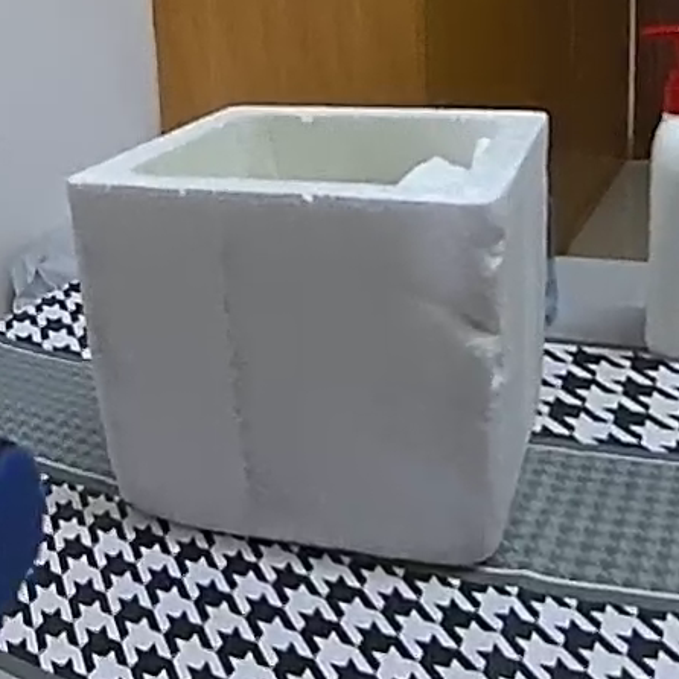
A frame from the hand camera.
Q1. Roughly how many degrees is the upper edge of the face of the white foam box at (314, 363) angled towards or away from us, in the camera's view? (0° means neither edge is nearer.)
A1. Towards by 27 degrees.

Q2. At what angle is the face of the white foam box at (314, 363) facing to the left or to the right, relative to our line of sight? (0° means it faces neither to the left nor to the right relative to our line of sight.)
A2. Left by 19 degrees.

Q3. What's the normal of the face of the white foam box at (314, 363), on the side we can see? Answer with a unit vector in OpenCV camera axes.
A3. (-0.27, 0.41, -0.87)

